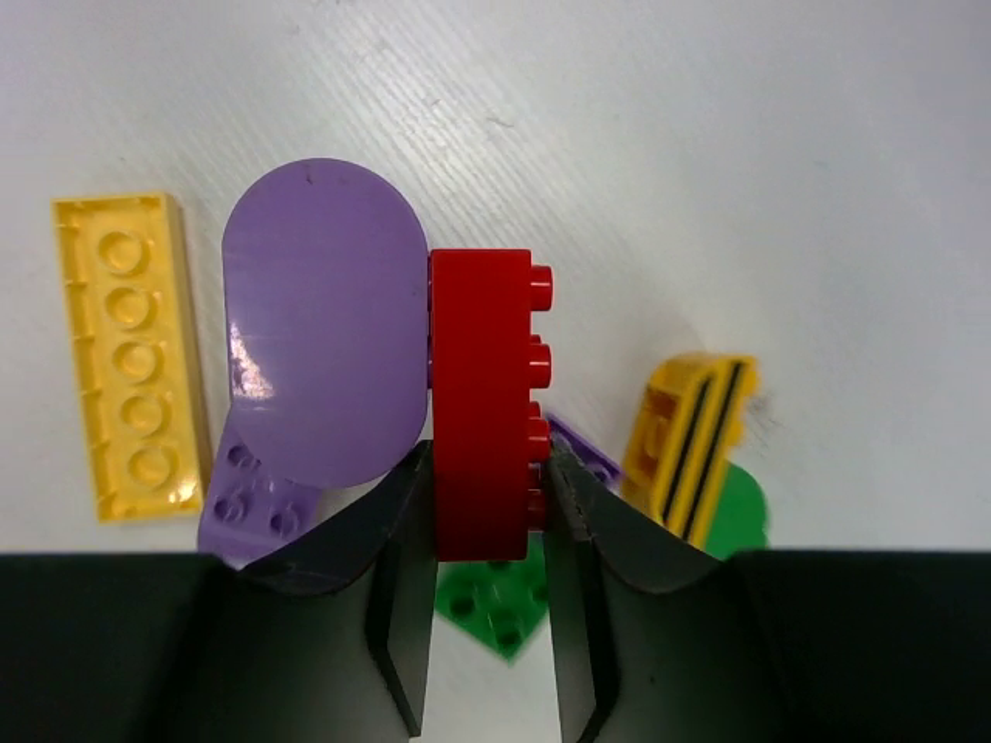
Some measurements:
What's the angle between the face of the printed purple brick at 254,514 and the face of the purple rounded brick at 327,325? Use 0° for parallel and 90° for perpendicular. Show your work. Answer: Normal (right, down, forward): (0.02, 0.11, -0.99)
Other normal: (0.04, 0.18, -0.98)
Result: 4°
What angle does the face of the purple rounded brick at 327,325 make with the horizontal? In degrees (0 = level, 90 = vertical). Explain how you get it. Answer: Normal (right, down, forward): (0.04, 0.18, -0.98)
Up: (0.12, 0.09, -0.99)
Result: 7°
